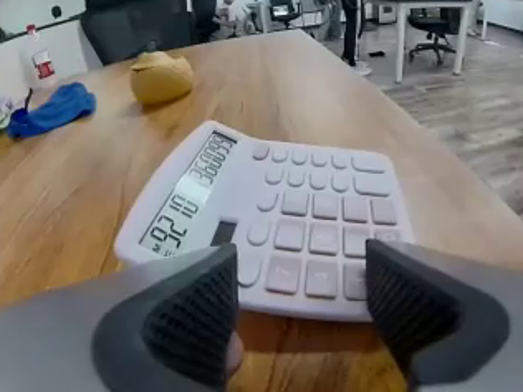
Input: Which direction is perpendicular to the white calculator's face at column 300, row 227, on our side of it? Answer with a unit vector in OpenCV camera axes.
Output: x=-0.05, y=-0.61, z=-0.79
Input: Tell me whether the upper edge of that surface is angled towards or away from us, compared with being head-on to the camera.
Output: Away from us
